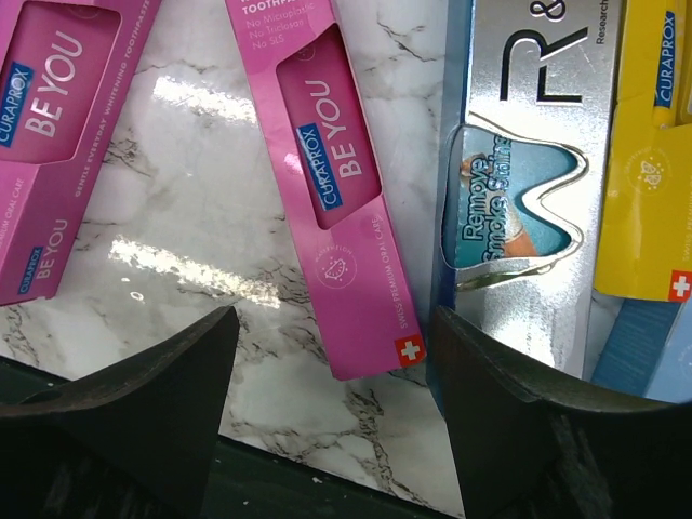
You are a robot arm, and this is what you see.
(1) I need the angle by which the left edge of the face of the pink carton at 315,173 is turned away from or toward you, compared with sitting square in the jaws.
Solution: 3 deg away from me
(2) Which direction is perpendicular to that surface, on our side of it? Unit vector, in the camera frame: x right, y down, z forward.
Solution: [-0.06, 0.06, -1.00]
